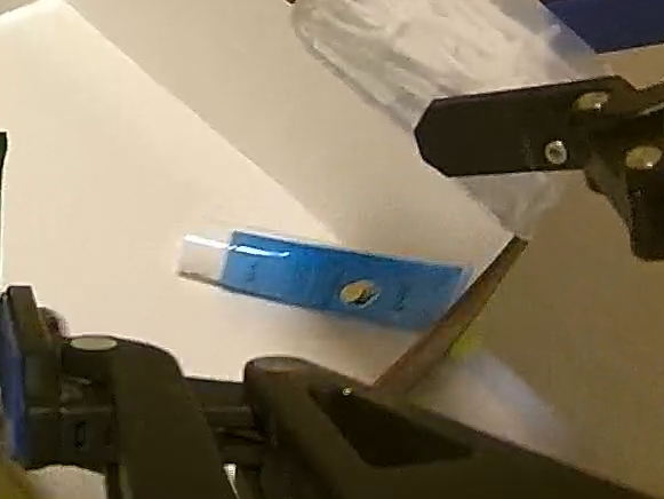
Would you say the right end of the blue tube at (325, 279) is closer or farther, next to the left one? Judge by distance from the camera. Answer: Farther.
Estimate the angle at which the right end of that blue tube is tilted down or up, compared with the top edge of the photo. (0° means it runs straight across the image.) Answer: 12 degrees down.
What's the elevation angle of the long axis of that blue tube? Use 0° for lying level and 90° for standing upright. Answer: 4 degrees.
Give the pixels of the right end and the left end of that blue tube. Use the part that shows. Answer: (468, 309) and (180, 247)
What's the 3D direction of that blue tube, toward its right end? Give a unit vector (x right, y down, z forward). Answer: x=0.97, y=0.21, z=0.15
